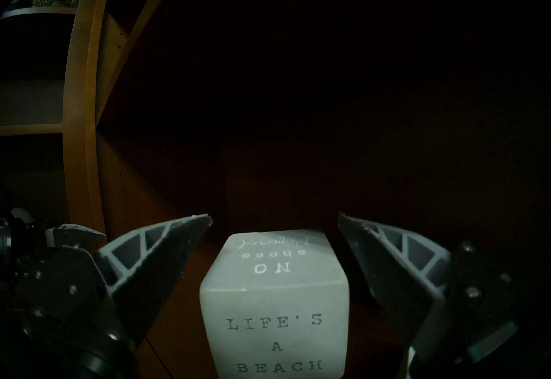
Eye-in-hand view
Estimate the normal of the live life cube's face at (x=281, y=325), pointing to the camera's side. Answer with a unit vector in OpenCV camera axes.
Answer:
(0.00, 0.15, -0.99)
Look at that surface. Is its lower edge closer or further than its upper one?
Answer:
further
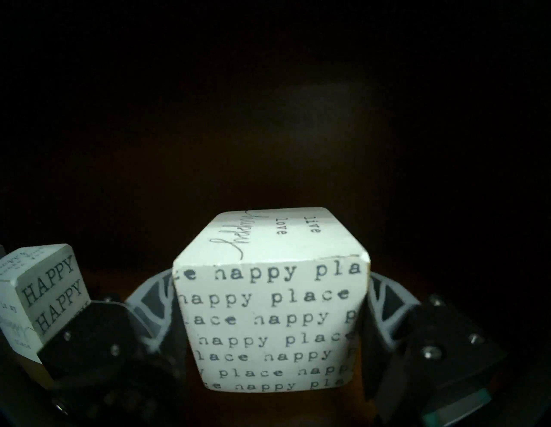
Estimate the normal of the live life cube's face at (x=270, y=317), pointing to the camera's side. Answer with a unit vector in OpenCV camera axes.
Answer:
(0.00, 0.21, -0.98)
